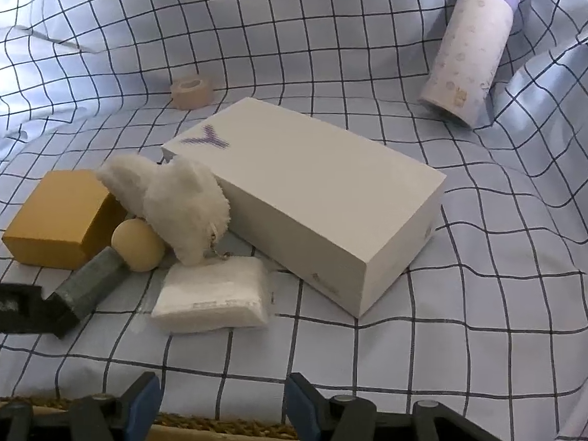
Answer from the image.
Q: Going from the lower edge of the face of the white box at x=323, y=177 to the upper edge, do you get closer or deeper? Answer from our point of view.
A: Deeper
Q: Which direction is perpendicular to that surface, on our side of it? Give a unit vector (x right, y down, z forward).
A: x=-0.07, y=-0.71, z=-0.70
